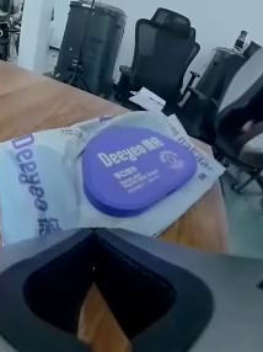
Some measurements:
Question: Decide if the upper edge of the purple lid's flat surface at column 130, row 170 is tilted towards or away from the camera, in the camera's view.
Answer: Away from the camera.

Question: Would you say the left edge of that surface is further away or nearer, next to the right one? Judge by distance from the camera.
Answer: Nearer.

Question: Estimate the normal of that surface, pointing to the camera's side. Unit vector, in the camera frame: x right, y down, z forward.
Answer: x=0.35, y=-0.55, z=-0.75

